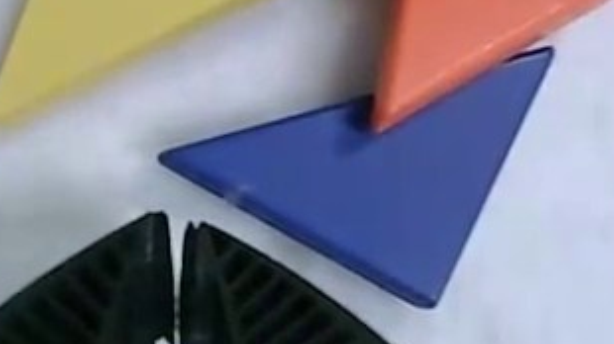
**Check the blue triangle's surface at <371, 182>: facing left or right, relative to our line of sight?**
Right

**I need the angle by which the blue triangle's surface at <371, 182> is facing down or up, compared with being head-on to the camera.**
3° up

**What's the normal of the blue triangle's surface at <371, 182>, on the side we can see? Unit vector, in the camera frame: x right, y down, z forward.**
x=0.25, y=-0.06, z=-0.96

